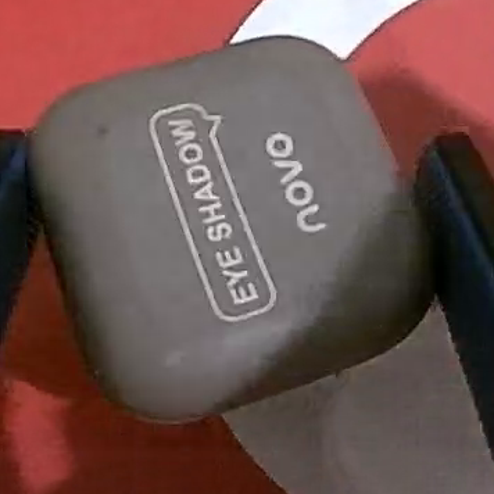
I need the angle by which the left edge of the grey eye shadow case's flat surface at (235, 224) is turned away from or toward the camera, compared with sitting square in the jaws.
Toward by 5°

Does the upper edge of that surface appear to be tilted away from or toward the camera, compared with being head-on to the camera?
Away

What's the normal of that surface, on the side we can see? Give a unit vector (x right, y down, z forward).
[0.12, -0.29, -0.95]

